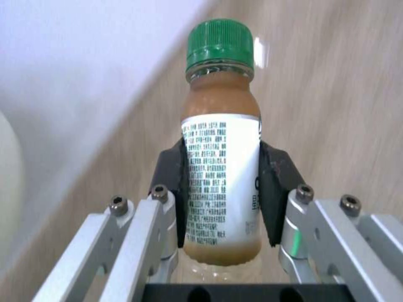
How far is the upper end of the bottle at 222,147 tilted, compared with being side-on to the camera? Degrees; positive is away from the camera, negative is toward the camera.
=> 7
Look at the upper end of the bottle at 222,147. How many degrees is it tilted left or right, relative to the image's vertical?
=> Left by 2 deg
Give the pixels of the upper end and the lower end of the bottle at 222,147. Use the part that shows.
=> 216,19 and 227,274
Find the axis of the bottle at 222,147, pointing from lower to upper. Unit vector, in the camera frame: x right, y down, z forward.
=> (-0.04, -0.99, 0.09)
